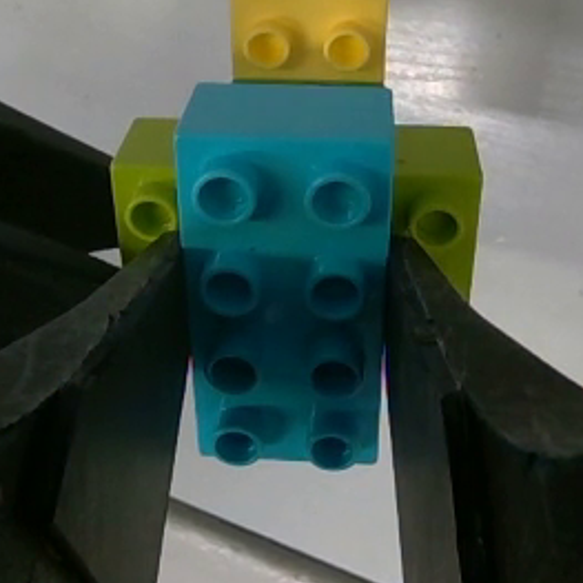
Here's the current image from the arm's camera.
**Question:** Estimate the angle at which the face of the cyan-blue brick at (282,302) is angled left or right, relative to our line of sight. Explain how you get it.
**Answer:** Normal (right, down, forward): [-0.06, 0.57, -0.82]
Result: 5° left

